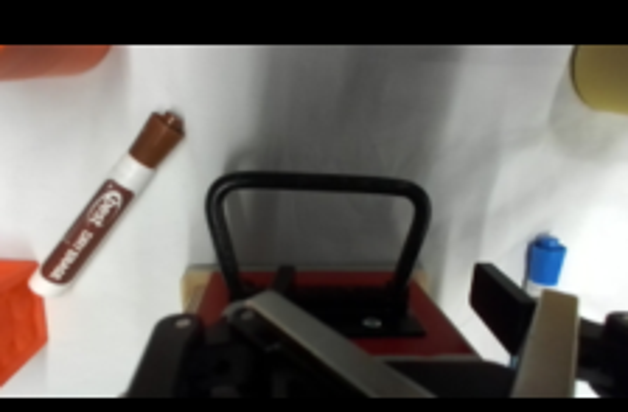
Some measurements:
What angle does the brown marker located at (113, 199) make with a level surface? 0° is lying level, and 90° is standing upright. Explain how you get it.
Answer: Ends: upper (176, 115); lower (41, 295)
Axis, lower to upper (right, down, forward): (0.64, -0.76, -0.08)
Up: (0.08, 0.22, -0.97)
Result: 2°.
